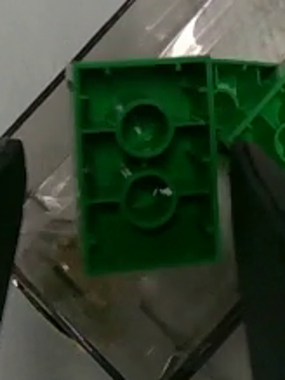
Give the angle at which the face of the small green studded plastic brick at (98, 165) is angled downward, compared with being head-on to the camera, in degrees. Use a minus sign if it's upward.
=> -5
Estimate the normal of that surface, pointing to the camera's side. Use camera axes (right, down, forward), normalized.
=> (0.07, -0.04, -1.00)
